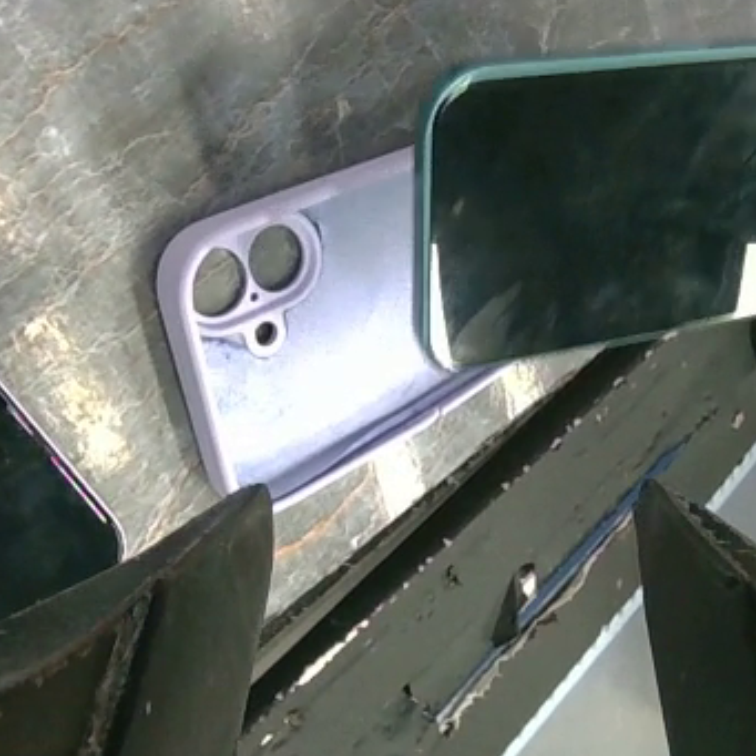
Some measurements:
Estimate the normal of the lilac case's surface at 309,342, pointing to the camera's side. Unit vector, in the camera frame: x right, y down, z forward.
(0.69, 0.28, -0.66)

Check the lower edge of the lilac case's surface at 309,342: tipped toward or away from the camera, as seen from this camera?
away from the camera

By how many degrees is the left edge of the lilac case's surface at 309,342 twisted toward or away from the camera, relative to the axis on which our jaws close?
49° toward the camera

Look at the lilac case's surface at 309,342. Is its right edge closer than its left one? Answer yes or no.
no

